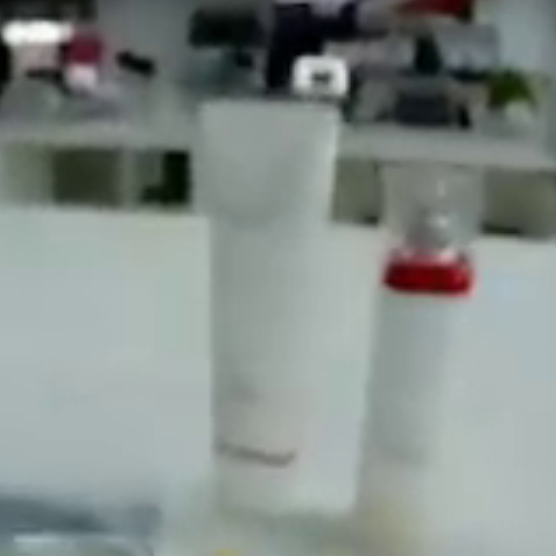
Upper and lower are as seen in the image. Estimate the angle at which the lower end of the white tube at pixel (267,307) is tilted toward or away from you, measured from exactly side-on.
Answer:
16° away
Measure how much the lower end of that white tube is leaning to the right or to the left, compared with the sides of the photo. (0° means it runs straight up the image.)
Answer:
2° left
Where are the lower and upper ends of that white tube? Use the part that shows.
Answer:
(257,511) and (268,102)
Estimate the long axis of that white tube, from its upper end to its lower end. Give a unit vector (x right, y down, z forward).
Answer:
(-0.02, 0.98, 0.21)
